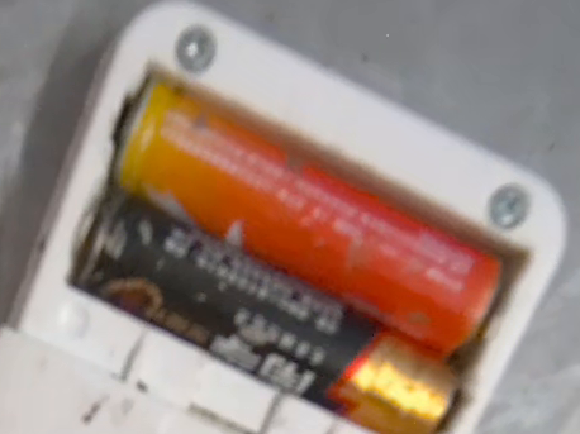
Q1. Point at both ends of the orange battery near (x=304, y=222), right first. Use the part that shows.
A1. (x=483, y=321) and (x=127, y=124)

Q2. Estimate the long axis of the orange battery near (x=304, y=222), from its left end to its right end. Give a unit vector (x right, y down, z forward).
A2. [0.89, 0.46, 0.06]

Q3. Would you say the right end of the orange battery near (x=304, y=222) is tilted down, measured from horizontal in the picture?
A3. yes

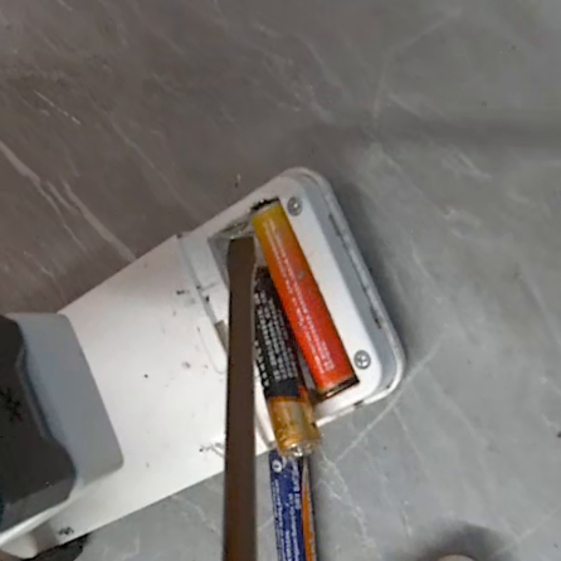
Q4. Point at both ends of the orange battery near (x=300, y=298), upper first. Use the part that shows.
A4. (x=262, y=203) and (x=339, y=391)

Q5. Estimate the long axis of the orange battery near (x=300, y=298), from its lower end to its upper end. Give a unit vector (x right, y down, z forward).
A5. [-0.39, -0.90, 0.19]

